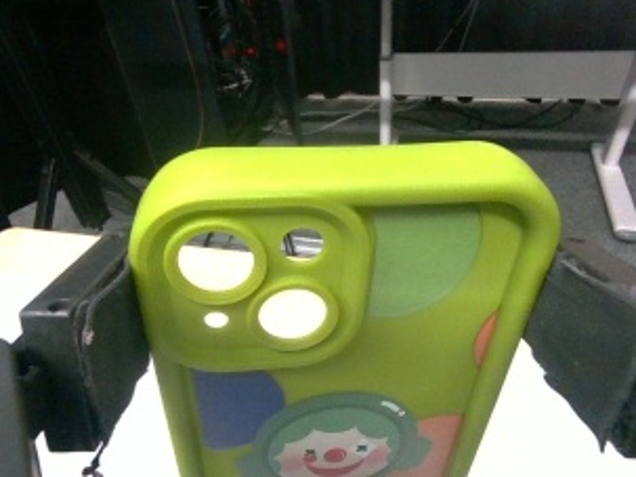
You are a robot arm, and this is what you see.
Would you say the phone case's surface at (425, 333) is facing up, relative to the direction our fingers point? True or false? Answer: False.
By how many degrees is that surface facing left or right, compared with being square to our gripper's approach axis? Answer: Right by 4°.
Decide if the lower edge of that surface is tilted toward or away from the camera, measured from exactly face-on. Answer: Away from the camera.
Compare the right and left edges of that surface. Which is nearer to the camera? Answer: The left edge.
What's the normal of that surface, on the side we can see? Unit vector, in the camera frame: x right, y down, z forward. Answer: (0.12, 0.48, -0.87)
